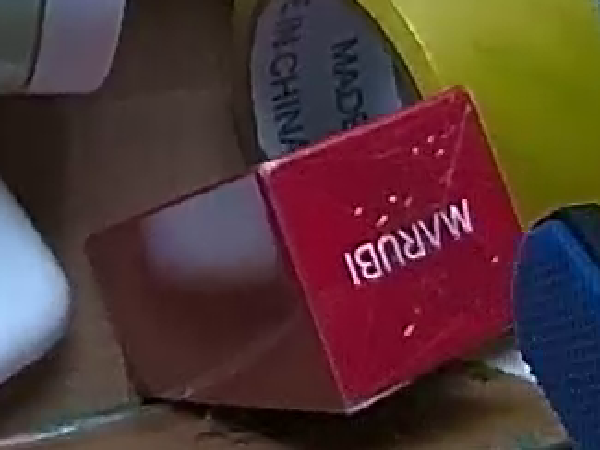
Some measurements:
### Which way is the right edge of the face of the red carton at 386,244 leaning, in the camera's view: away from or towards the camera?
Away from the camera

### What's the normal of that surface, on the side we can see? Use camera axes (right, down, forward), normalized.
(0.42, -0.08, -0.90)

